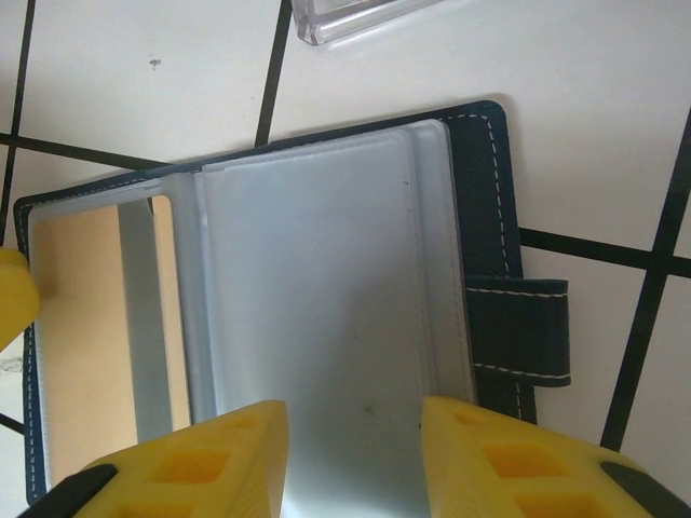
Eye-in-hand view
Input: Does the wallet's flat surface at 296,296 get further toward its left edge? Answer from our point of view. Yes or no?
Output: yes
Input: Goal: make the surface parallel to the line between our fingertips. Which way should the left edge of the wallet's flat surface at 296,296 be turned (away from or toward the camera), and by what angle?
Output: turn it toward the camera by 20 deg
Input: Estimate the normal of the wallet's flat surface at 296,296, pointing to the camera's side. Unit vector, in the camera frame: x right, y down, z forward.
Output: x=-0.35, y=0.02, z=-0.94
